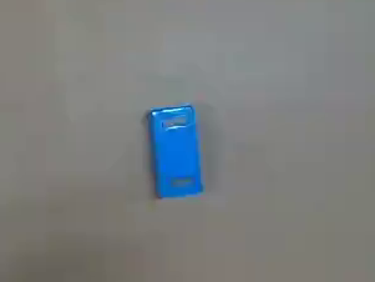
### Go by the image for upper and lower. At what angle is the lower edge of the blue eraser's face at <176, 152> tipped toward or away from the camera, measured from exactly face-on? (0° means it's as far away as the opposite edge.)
4 degrees away

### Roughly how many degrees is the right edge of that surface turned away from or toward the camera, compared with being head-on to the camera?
6 degrees away

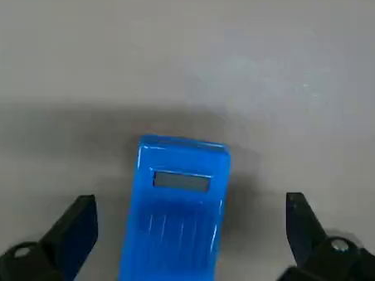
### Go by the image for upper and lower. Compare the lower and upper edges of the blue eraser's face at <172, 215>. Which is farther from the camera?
lower

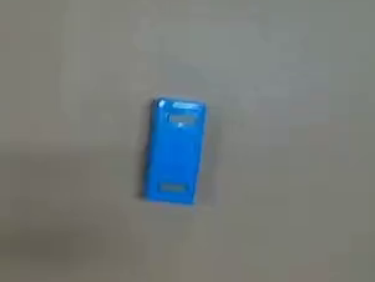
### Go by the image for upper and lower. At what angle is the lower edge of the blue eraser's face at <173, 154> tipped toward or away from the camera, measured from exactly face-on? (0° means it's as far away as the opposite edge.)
6 degrees away

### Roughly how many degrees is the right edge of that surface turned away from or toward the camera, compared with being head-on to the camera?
7 degrees away

